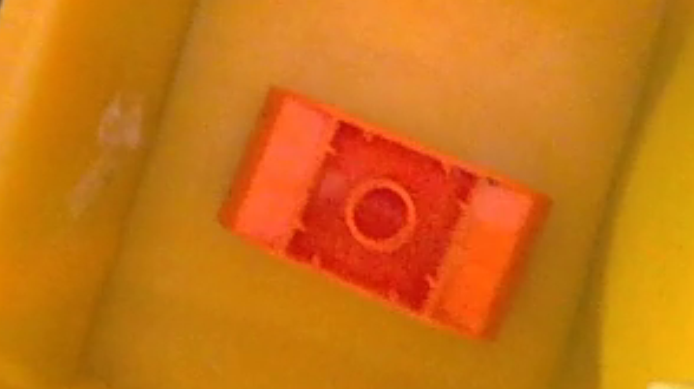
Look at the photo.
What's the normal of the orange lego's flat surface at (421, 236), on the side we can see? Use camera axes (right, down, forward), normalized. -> x=0.06, y=0.02, z=-1.00
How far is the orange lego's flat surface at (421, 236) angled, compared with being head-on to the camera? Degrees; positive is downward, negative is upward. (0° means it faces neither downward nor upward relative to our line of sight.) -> 3
